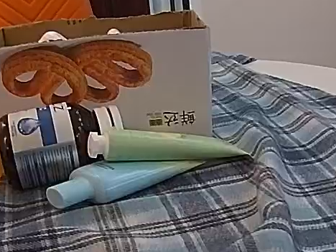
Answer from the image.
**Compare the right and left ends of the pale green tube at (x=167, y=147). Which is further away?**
right

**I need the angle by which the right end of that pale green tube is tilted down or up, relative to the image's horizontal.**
down by 2 degrees

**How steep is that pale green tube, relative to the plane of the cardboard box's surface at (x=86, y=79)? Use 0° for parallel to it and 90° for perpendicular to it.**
15 degrees

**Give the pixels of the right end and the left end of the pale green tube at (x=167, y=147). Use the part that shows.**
(x=246, y=150) and (x=88, y=144)

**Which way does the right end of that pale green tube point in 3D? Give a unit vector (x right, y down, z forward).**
[0.94, 0.05, 0.34]

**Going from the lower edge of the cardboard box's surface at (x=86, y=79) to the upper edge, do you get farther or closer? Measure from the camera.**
closer

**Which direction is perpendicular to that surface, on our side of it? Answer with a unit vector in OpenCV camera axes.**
[0.04, 0.38, -0.93]

